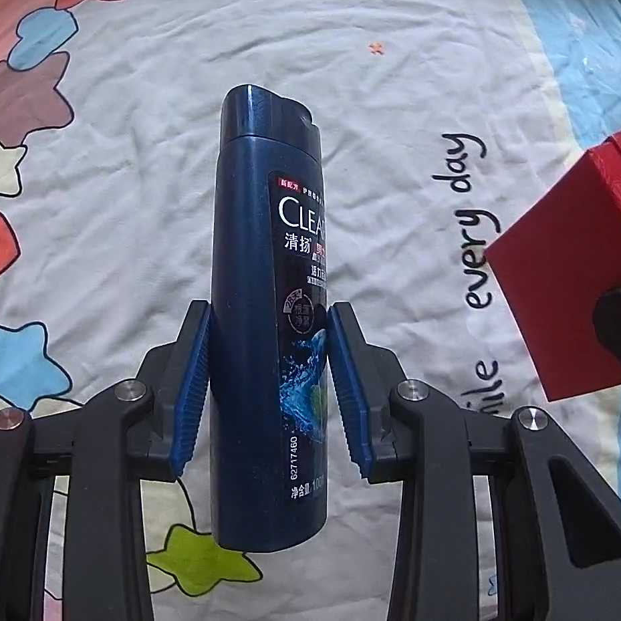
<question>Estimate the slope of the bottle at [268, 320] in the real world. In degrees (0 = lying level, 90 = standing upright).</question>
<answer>3 degrees</answer>
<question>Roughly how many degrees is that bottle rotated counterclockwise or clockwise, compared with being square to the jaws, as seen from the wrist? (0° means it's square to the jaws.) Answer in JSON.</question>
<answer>{"direction": "counterclockwise", "degrees": 1}</answer>
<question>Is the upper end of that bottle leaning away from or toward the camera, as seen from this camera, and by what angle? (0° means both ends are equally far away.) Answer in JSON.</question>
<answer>{"direction": "away", "degrees": 6}</answer>
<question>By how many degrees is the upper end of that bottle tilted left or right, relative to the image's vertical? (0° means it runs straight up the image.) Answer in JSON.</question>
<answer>{"direction": "none", "degrees": 0}</answer>
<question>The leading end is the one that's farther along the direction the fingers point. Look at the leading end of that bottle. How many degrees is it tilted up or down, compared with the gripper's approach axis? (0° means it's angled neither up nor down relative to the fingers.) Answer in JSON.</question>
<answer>{"direction": "up", "degrees": 55}</answer>
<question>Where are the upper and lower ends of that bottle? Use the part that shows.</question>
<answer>[267, 84] and [269, 552]</answer>
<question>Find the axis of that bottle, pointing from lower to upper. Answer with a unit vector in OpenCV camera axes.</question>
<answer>(-0.03, -0.99, 0.10)</answer>
